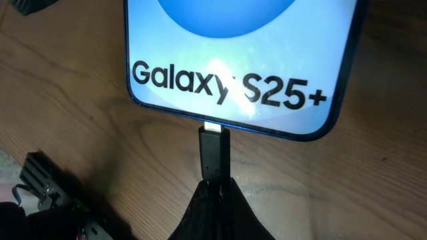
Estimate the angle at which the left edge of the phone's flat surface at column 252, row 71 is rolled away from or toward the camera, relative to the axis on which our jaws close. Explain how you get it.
Normal (right, down, forward): x=-0.37, y=0.26, z=-0.89
Line between the fingertips: x=1.00, y=0.01, z=0.00
Result: 22 degrees away.
